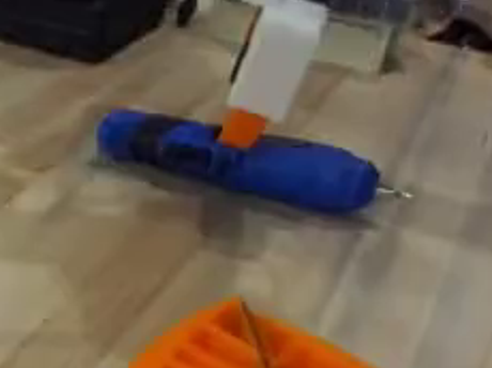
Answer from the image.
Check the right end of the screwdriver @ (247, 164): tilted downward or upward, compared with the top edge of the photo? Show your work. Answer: Ends: right (407, 201); left (98, 129)
Result: Down
